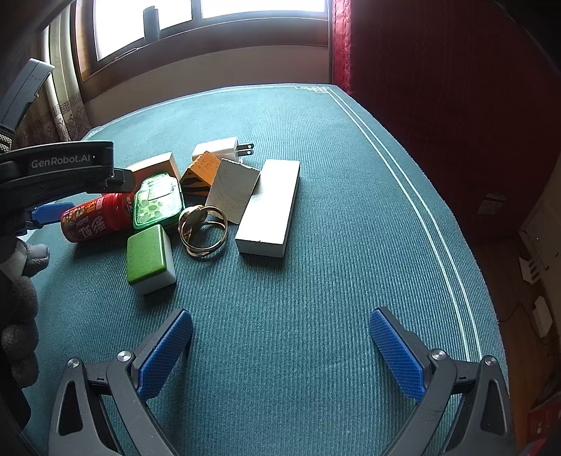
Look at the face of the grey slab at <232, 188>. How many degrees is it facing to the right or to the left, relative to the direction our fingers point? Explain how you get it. Normal (right, down, forward): x=0.08, y=0.14, z=-0.99
Fingers: x=0.00, y=-0.17, z=0.98
Result: to the right by 5 deg
